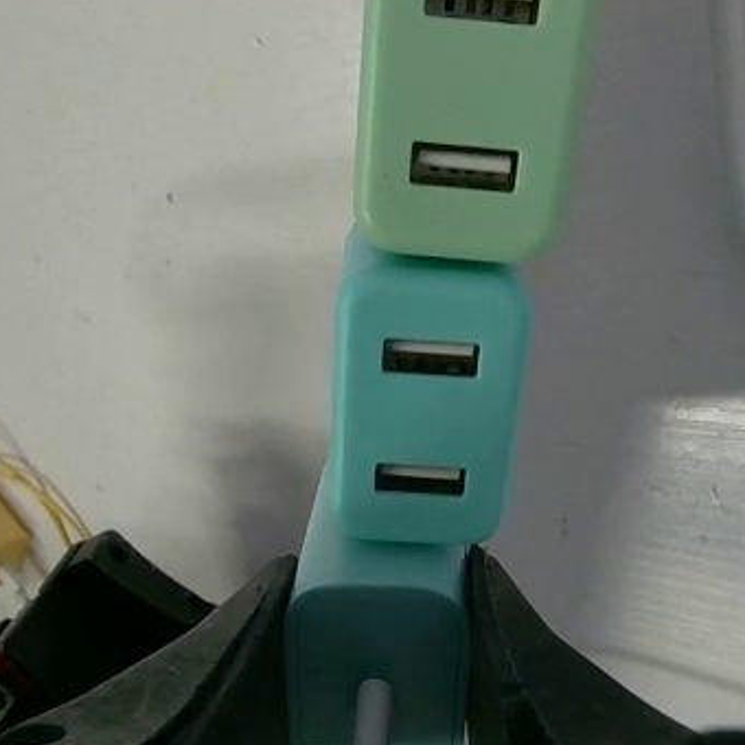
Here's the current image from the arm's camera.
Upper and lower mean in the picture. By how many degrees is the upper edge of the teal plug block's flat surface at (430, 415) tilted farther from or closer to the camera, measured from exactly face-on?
26 deg closer to the camera.
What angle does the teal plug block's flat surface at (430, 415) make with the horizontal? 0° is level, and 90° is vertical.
32 deg.
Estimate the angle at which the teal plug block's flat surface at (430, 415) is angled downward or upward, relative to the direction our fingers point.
21 deg upward.
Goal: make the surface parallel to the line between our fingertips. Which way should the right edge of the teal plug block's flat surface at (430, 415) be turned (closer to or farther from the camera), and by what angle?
Turn it 2 deg farther from the camera.
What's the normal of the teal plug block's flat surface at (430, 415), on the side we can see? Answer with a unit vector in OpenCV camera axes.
[-0.08, 0.39, -0.92]
